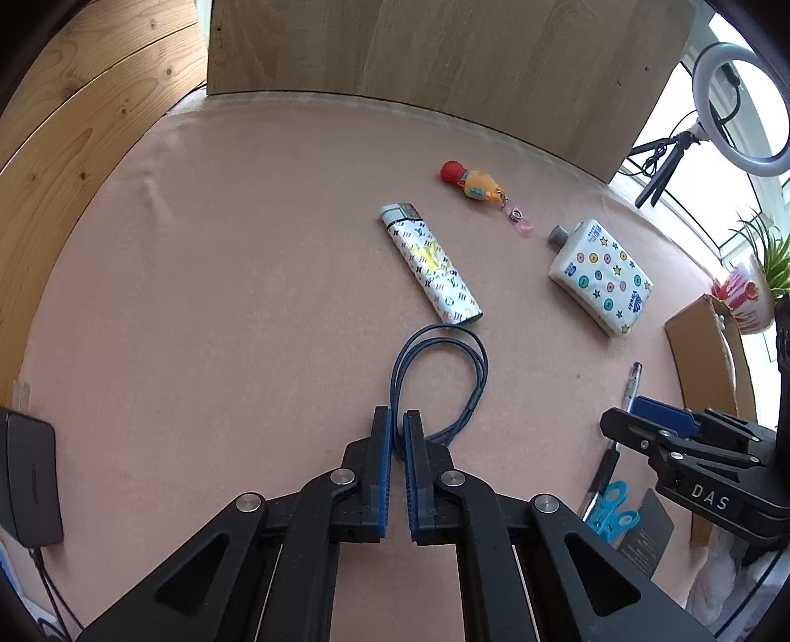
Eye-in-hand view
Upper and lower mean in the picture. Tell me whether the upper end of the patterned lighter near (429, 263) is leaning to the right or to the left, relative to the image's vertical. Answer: left
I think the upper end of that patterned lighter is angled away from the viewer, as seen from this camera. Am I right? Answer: yep
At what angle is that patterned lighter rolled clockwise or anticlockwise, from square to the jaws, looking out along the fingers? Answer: anticlockwise by 30°
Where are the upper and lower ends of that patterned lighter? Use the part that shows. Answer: (390, 202) and (466, 325)
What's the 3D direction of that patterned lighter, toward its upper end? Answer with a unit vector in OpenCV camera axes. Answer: (-0.43, -0.85, 0.30)
